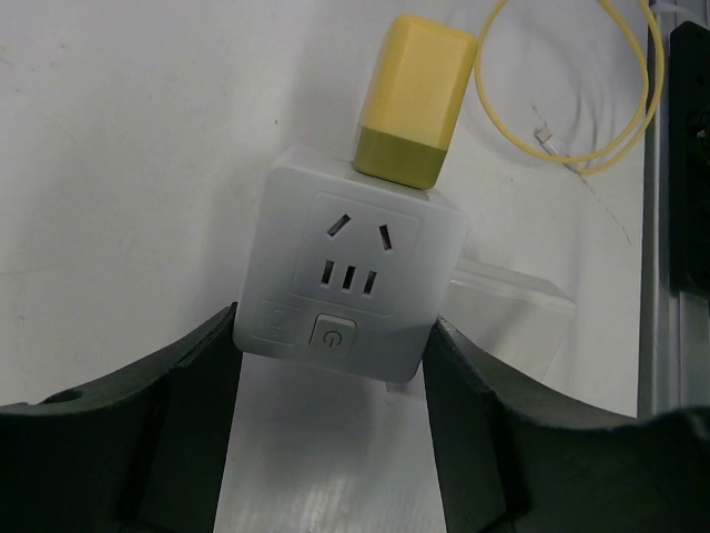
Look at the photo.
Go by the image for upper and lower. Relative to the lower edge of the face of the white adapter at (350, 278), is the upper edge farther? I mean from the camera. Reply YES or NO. NO
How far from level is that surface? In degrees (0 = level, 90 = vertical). 34°
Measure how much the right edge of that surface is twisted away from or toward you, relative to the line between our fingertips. 4° away
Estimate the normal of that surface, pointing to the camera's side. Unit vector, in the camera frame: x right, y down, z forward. [0.06, 0.29, -0.96]
